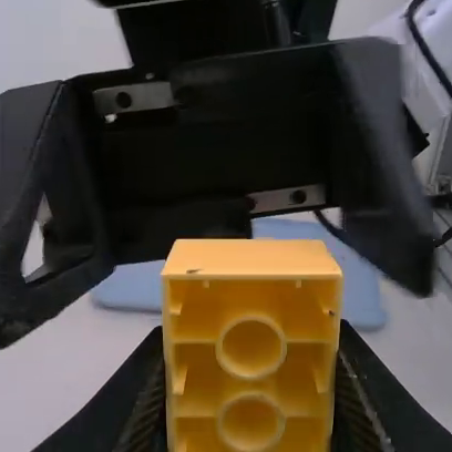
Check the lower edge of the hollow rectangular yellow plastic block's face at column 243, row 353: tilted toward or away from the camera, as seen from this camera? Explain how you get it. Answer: Normal (right, down, forward): x=-0.03, y=0.18, z=-0.98
Result: away from the camera
